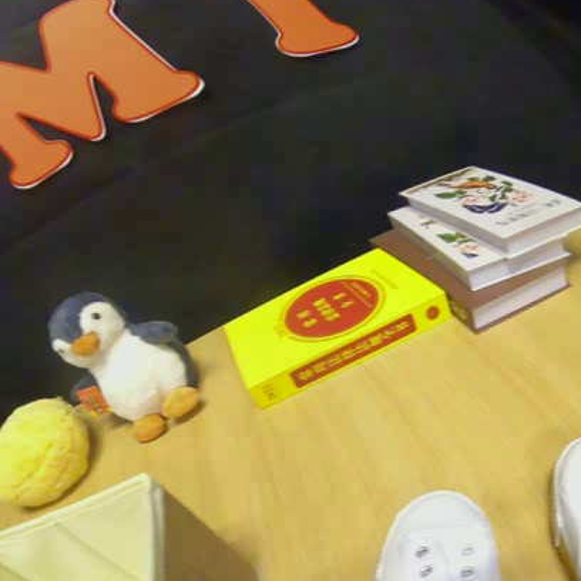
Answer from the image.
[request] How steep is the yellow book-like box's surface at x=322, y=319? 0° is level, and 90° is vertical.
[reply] 0°.
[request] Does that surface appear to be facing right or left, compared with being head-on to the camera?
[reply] Left.
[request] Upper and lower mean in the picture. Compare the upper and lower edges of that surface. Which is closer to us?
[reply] Lower.
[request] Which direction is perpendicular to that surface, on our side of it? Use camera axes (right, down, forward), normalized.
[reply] [-0.42, -0.80, -0.42]
